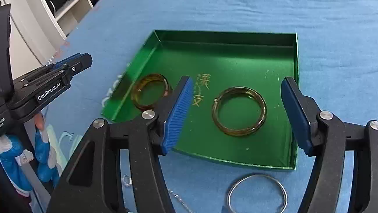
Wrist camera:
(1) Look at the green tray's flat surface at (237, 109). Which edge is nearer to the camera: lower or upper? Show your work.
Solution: Normal (right, down, forward): [-0.34, -0.43, -0.84]
Result: the lower edge
